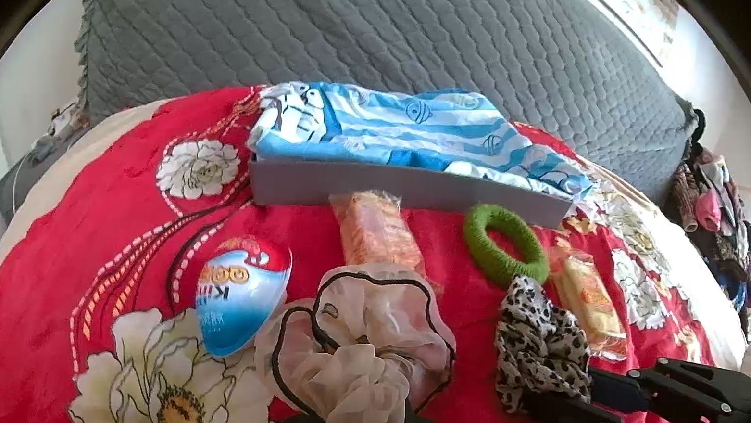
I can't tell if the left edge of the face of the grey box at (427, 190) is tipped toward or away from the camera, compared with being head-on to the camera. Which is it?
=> toward the camera
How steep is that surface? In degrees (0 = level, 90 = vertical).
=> 86°
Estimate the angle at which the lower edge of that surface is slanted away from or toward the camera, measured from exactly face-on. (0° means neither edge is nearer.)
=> 31° away from the camera
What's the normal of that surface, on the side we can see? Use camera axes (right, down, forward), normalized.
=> (0.15, 0.55, -0.82)
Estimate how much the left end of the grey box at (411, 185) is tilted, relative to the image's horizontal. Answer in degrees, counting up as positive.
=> 6
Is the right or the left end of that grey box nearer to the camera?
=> the left end
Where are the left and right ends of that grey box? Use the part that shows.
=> (249, 182) and (569, 216)
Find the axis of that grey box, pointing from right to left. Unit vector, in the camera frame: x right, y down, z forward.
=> (-0.98, -0.05, -0.21)
